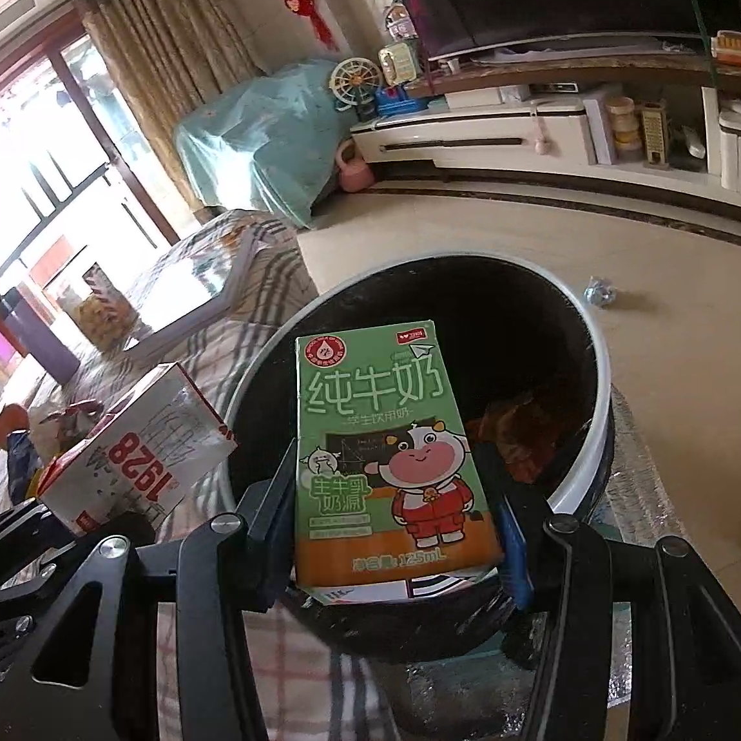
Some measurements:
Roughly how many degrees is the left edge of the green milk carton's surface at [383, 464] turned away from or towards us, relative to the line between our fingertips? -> 2° away
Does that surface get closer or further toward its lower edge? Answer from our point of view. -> closer
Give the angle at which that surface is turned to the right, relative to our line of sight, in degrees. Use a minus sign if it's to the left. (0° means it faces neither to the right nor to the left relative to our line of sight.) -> -3
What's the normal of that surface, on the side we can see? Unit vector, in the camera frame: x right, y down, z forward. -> [-0.07, -0.66, -0.75]
